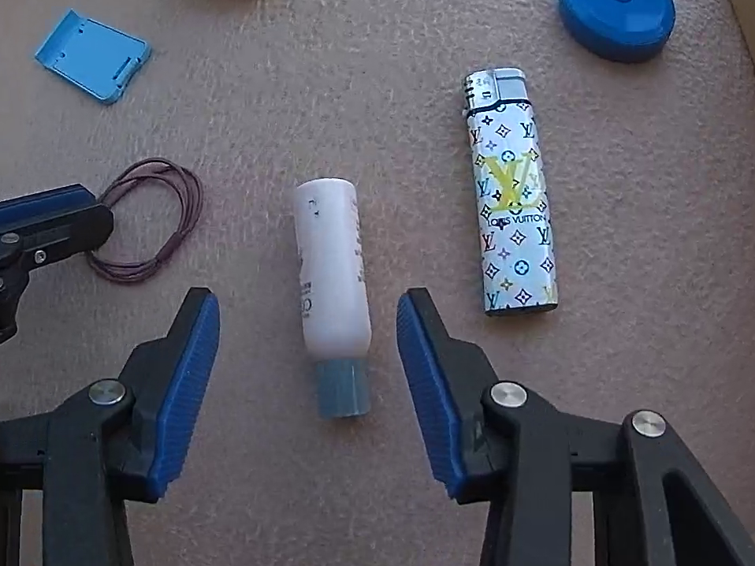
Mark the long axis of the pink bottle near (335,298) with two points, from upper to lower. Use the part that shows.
(323,178) and (345,418)
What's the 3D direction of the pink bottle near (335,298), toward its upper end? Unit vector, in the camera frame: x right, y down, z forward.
[-0.11, -0.99, 0.08]
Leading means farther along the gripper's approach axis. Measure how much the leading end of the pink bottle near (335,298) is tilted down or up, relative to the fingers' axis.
57° up
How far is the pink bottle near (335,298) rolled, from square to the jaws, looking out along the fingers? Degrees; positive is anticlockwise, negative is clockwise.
6
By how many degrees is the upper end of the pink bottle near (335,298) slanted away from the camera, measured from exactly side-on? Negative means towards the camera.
3
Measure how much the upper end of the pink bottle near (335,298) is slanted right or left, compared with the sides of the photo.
5° left
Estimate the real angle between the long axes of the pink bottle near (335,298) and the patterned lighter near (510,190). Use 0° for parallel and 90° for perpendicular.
8°
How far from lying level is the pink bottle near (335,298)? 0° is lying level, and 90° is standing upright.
6°
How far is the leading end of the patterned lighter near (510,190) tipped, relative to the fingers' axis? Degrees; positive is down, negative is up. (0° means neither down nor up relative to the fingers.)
-53
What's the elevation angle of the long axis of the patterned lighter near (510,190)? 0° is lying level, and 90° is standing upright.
0°
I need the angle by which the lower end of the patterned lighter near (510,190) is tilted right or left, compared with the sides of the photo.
7° right
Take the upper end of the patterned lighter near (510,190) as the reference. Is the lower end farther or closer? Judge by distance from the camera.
Closer
